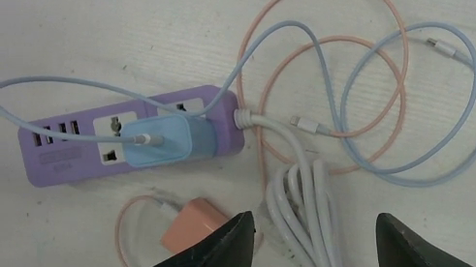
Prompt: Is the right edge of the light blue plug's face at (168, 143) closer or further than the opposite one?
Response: Closer.

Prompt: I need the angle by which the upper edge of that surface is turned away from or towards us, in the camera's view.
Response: 1 degree away.

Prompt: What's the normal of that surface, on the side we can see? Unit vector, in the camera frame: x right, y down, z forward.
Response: (-0.32, -0.04, -0.95)

